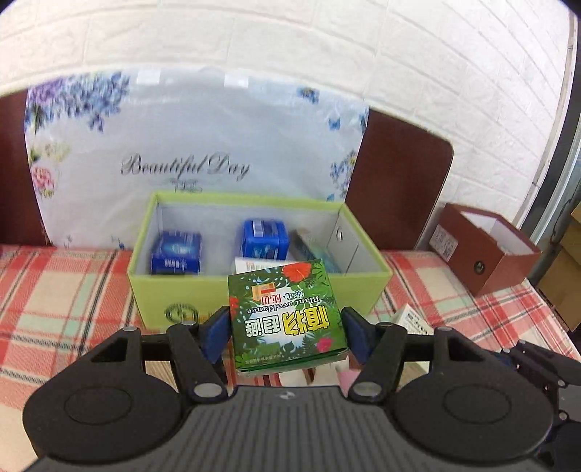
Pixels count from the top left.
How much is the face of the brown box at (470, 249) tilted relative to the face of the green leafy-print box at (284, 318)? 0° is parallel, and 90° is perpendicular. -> 76°
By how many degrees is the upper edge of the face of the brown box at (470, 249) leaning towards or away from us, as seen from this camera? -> Towards by 1°
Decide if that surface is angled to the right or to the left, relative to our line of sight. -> Left
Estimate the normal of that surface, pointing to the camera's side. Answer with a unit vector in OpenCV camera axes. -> [-0.94, -0.01, -0.34]
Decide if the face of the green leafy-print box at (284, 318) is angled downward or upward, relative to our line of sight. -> Up
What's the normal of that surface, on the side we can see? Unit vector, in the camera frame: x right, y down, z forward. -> [0.01, -0.67, -0.75]
